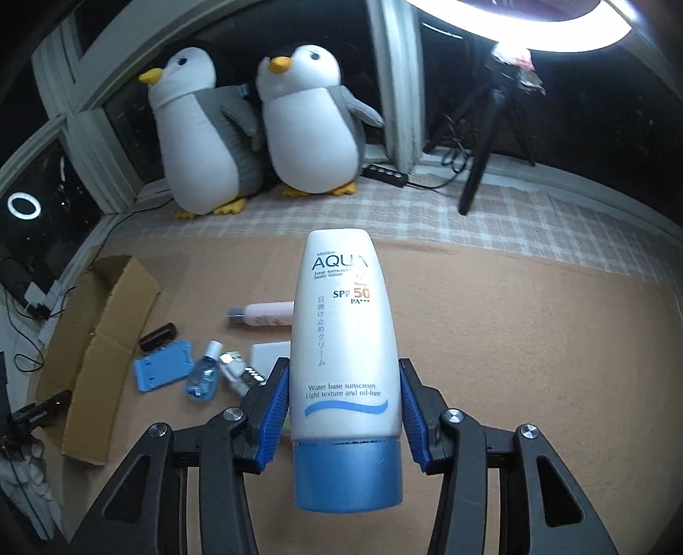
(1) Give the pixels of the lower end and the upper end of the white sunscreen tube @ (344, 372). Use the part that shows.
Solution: (346, 513) and (341, 228)
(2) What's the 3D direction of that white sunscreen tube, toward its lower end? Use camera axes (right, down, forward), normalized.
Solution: (0.01, 0.82, -0.58)
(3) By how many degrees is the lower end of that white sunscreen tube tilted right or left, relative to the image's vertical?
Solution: 1° right
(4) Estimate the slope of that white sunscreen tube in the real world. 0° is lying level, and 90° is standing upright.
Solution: 4°
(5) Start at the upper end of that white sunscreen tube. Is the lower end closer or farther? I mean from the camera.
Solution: closer
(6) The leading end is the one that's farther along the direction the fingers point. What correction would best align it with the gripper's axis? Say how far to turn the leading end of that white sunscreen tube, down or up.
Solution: turn it 44° down
